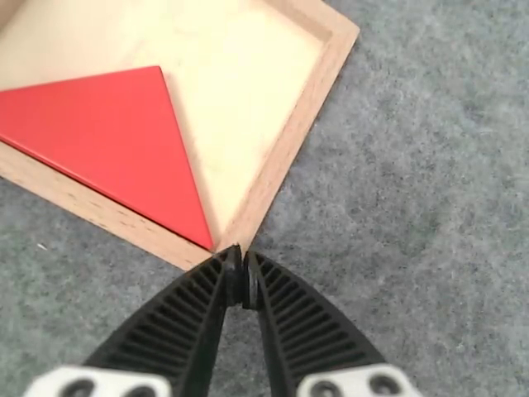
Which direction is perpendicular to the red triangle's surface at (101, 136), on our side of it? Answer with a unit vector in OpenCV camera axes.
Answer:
(0.28, -0.15, -0.95)
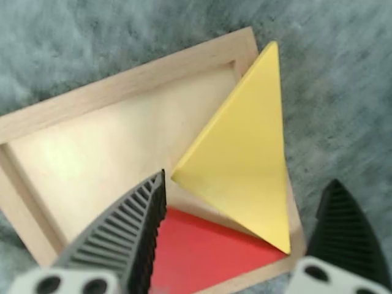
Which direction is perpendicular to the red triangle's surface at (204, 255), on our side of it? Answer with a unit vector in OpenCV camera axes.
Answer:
(0.07, 0.36, -0.93)
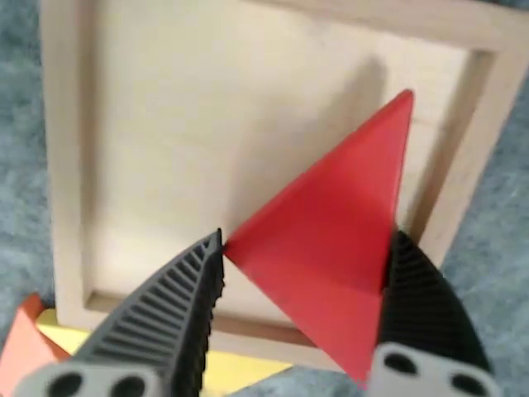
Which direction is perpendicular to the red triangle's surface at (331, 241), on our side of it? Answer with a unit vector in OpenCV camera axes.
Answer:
(-0.06, 0.45, -0.89)
